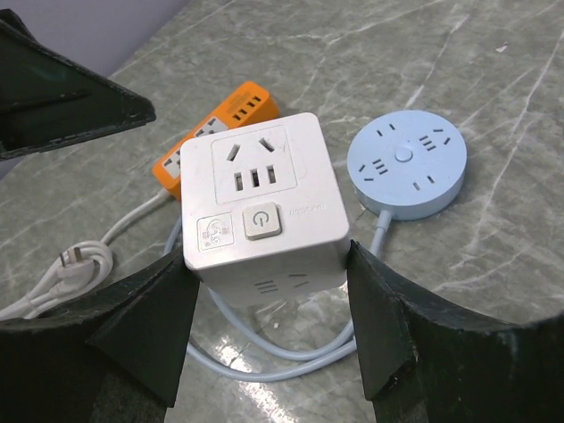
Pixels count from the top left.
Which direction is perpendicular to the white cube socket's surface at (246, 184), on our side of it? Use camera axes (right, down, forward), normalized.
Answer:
x=-0.13, y=-0.46, z=-0.88
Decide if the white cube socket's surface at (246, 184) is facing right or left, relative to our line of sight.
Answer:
Left.
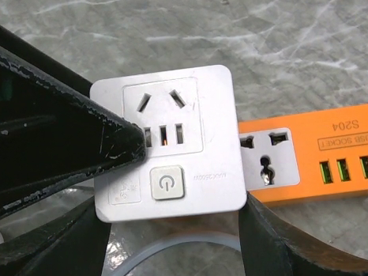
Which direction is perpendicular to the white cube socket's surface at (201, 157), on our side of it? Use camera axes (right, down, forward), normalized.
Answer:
x=-0.10, y=-0.26, z=-0.96
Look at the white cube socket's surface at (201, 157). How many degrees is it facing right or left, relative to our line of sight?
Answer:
3° left.
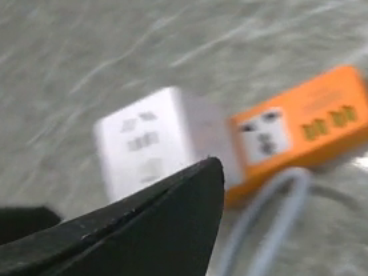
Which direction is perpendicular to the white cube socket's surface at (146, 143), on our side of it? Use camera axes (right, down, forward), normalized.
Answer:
x=-0.58, y=-0.18, z=-0.80
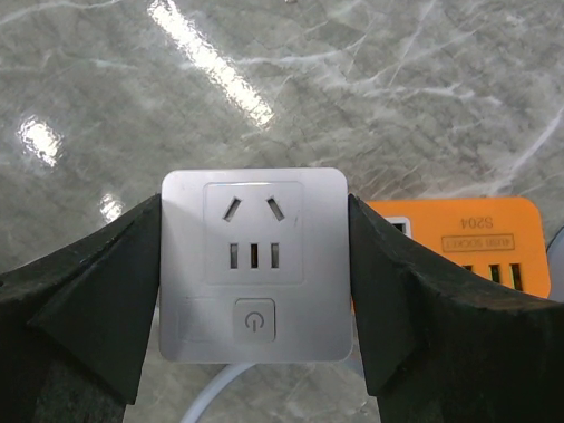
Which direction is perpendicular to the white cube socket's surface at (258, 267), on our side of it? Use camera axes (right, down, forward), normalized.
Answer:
x=0.03, y=0.03, z=-1.00
